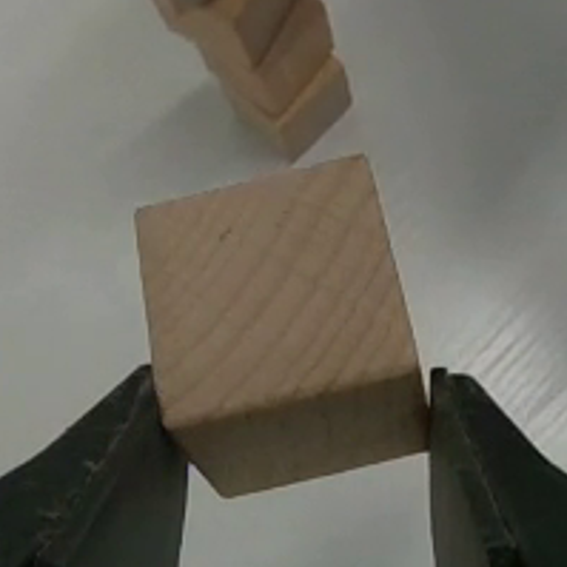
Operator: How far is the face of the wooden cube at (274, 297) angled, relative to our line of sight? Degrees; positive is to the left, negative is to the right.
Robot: 11
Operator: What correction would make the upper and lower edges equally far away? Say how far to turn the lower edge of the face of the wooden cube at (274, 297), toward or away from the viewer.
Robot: Turn it away from the viewer by 26 degrees
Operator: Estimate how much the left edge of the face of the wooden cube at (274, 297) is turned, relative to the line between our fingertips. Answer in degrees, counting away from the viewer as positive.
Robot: 6
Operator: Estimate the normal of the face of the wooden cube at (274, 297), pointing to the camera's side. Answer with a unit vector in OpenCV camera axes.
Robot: (-0.16, -0.45, -0.88)
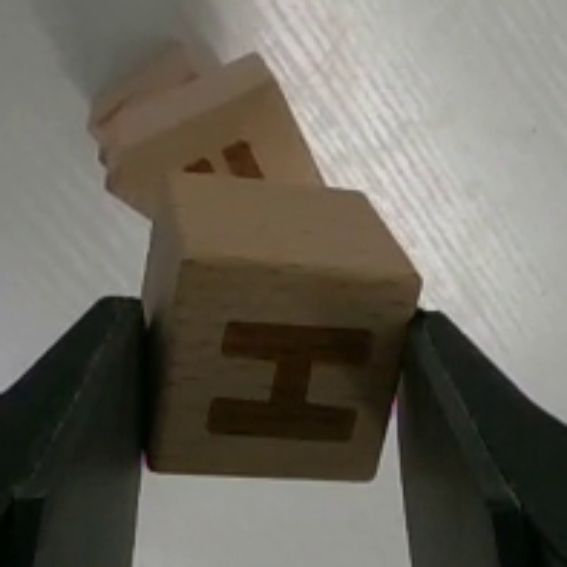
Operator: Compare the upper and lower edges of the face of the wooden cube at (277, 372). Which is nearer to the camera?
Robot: Upper
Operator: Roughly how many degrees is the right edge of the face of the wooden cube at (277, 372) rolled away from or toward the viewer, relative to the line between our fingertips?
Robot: Away by 7 degrees
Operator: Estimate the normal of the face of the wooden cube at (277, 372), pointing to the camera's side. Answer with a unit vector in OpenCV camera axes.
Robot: (0.13, 0.50, -0.86)
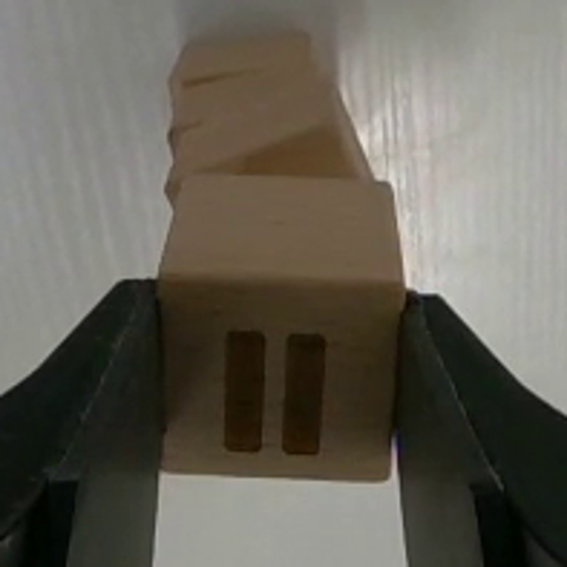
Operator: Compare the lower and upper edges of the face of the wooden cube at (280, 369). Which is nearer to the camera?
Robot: Upper
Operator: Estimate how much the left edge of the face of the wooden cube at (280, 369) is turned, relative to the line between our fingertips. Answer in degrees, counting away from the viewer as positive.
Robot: 2
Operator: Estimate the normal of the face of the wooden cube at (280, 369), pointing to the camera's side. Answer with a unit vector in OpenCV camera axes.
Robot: (-0.04, 0.47, -0.88)
